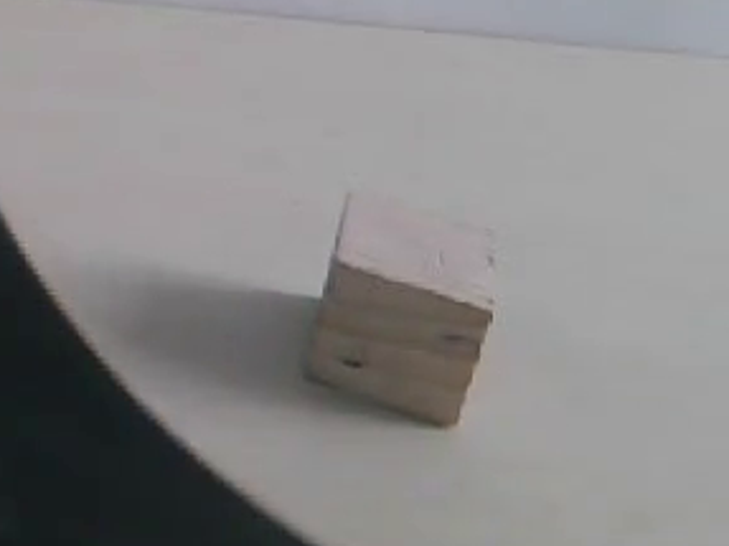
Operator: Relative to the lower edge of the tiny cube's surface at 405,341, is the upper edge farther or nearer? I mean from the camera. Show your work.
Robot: Normal (right, down, forward): (-0.09, 0.52, -0.85)
Result: Nearer.
